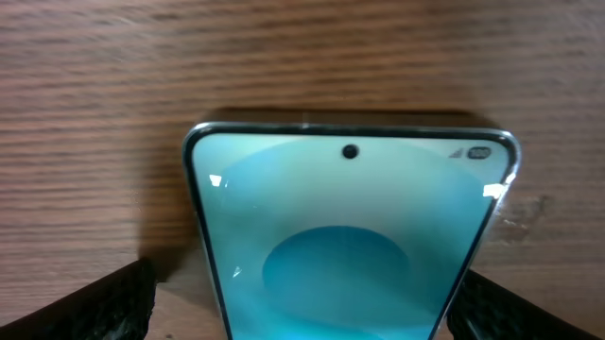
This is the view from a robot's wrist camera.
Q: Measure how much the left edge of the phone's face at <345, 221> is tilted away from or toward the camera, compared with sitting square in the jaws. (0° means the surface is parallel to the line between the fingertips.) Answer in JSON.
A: {"direction": "away", "degrees": 1}
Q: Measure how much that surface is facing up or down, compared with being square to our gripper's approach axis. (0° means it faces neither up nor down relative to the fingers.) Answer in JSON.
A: {"direction": "down", "degrees": 6}
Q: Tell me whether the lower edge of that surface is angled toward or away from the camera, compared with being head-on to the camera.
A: away
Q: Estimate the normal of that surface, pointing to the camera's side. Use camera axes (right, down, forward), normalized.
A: [-0.03, 0.52, -0.85]
